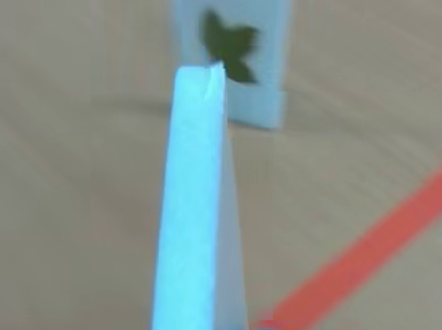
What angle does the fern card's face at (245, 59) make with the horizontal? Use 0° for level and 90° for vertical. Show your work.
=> Normal (right, down, forward): [-0.39, 0.60, -0.70]
Up: [-0.09, -0.73, -0.68]
Result: 86°
